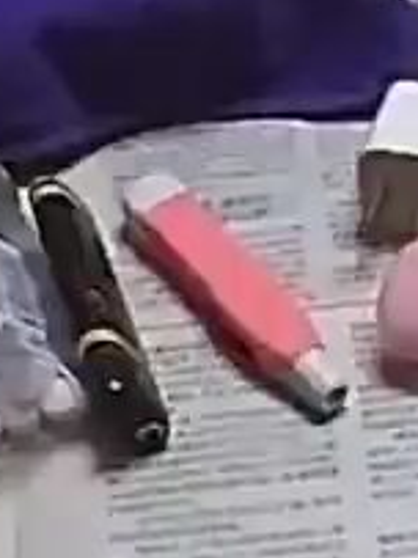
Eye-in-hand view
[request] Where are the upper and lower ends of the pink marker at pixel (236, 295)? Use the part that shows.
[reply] (131, 179) and (342, 411)
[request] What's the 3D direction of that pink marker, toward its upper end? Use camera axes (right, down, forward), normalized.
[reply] x=-0.52, y=-0.57, z=0.64
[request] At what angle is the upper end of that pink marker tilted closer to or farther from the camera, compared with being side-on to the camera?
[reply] Farther by 39 degrees.
